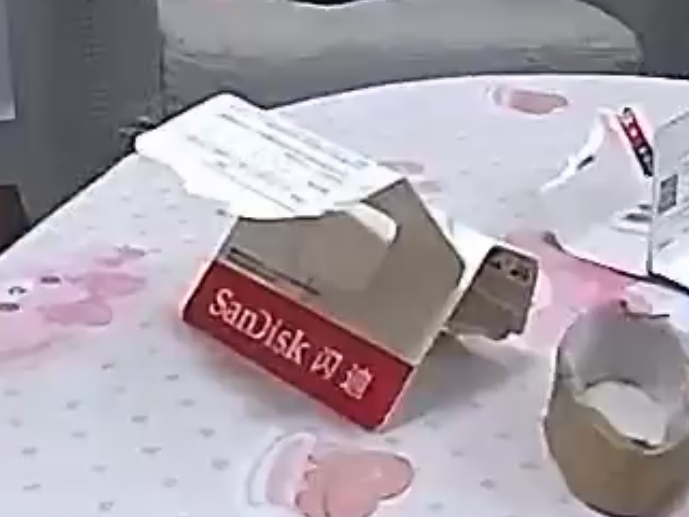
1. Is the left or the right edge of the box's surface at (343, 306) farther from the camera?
left
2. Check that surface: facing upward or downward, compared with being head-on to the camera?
up
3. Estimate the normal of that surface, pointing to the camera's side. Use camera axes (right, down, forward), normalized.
x=-0.55, y=-0.39, z=-0.74
